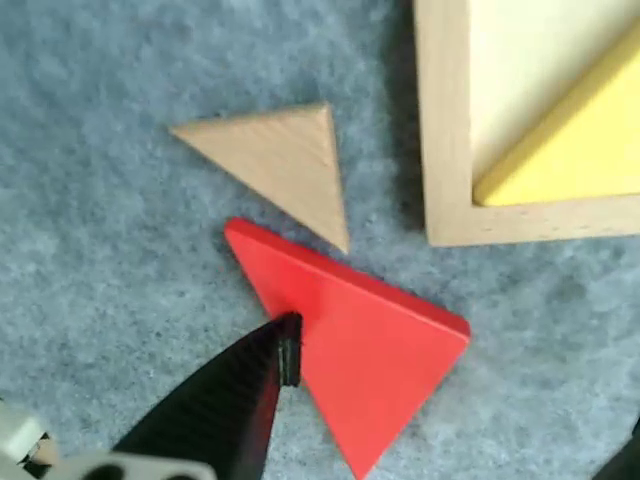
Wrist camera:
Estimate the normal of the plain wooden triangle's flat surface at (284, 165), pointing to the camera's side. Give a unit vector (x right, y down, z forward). x=-0.12, y=0.47, z=-0.88
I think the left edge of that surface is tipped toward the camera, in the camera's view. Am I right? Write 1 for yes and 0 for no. 0
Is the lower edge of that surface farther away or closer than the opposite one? Farther away.
